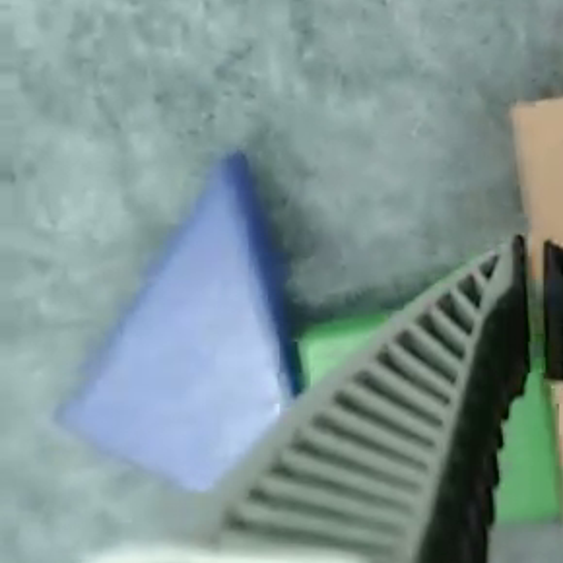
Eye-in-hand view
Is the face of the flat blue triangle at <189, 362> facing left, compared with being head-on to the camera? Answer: Yes.
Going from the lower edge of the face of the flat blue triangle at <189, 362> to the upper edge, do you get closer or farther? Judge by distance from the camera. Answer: Closer.
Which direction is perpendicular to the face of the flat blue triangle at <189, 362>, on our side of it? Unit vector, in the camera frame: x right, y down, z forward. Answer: x=-0.27, y=0.22, z=-0.94
